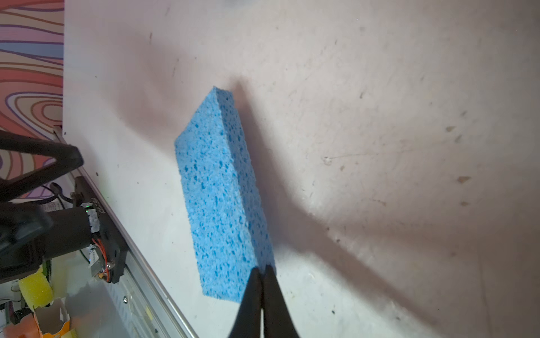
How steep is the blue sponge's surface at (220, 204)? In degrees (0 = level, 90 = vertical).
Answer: 10 degrees
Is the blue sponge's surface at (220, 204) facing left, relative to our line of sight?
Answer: yes
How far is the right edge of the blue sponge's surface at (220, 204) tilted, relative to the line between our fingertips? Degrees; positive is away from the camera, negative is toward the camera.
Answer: -44
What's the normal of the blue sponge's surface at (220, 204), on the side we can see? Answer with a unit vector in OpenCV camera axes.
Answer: [-0.65, 0.03, -0.76]
